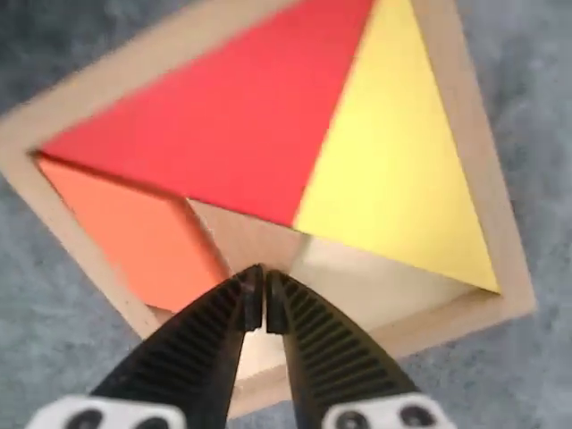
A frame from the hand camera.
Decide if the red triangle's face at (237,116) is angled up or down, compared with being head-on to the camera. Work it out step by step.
Normal (right, down, forward): x=0.05, y=0.42, z=-0.91
Result: Down.
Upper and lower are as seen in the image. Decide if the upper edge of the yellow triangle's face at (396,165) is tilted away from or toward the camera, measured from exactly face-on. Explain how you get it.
Normal (right, down, forward): x=0.04, y=0.44, z=-0.90
Result: Toward.
